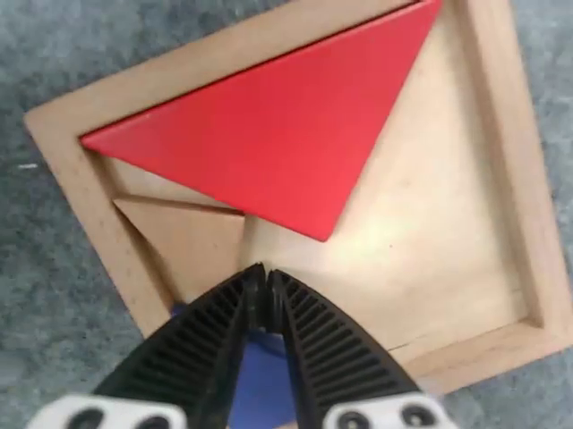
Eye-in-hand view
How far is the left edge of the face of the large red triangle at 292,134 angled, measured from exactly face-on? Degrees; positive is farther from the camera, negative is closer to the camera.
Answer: -6
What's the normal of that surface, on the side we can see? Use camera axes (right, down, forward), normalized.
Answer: x=0.10, y=0.24, z=-0.97
